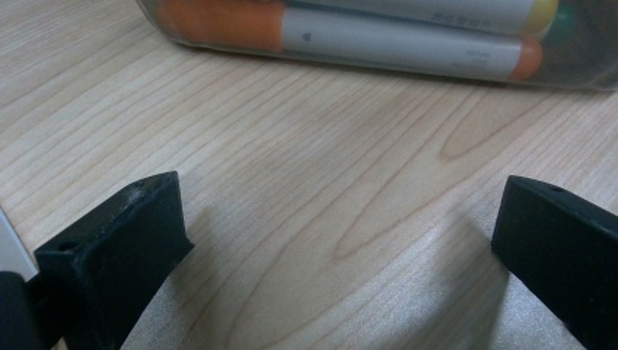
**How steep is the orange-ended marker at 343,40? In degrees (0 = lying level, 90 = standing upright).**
0 degrees.

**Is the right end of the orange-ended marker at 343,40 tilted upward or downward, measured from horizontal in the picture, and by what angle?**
6 degrees down.

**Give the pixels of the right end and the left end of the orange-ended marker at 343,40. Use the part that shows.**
541,62 and 156,20

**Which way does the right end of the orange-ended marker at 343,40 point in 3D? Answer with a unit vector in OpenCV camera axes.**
(0.99, 0.12, -0.04)

